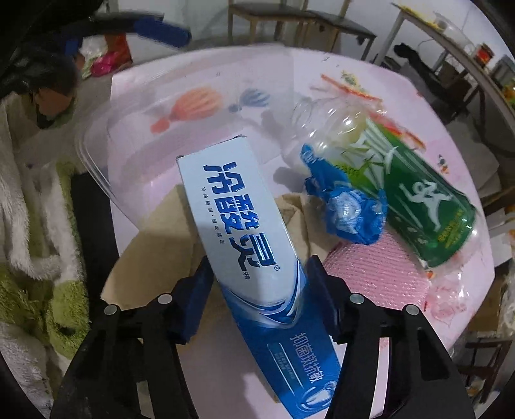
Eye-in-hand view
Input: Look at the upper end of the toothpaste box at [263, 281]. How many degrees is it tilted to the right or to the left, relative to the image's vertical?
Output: left by 23°
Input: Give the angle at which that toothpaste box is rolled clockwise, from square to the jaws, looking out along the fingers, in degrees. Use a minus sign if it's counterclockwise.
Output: -25
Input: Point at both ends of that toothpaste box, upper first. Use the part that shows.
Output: [212, 144] and [322, 410]
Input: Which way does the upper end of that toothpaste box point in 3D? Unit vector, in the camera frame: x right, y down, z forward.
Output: [-0.36, -0.90, 0.24]
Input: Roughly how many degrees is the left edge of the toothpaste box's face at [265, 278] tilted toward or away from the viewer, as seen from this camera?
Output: toward by 2°
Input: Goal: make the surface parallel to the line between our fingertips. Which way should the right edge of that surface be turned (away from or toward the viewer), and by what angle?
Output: turn it toward the viewer by 1°
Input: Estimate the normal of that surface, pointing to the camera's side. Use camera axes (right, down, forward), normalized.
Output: [0.00, -0.25, -0.97]
